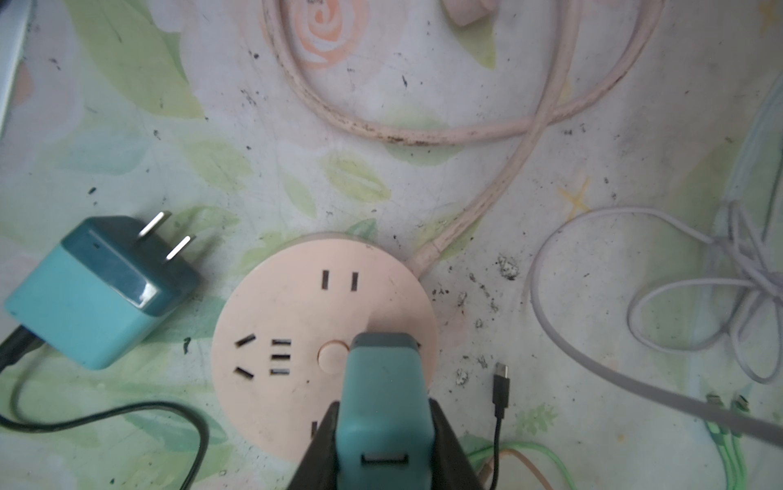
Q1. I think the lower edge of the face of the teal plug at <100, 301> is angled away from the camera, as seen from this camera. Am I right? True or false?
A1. True

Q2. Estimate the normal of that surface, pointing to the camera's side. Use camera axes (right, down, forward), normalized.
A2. x=0.22, y=0.14, z=-0.97

